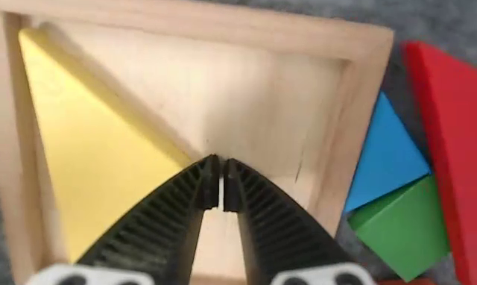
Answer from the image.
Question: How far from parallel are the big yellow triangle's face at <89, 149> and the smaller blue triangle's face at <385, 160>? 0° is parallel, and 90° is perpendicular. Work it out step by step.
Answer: Normal (right, down, forward): x=-0.07, y=0.51, z=-0.86
Other normal: x=-0.05, y=0.41, z=-0.91
Result: 7°.

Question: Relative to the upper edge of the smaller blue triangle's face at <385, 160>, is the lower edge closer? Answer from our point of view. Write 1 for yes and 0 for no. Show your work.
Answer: Normal (right, down, forward): x=-0.05, y=0.41, z=-0.91
Result: 0

